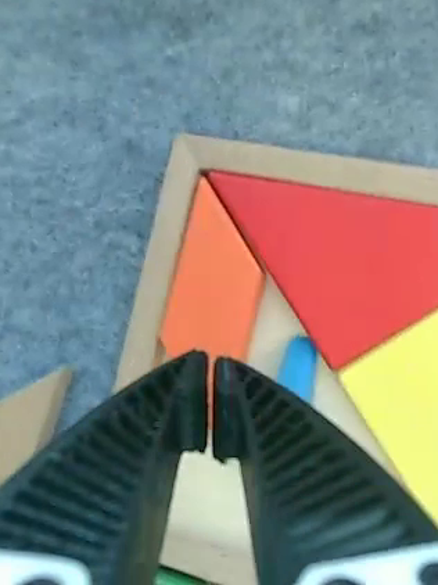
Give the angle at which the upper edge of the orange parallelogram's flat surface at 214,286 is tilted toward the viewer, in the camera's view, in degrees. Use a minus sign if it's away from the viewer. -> -6
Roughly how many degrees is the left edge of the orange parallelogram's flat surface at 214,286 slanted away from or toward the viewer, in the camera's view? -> 19° away from the viewer
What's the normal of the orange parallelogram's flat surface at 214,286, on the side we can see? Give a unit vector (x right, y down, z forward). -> [-0.31, -0.09, -0.95]
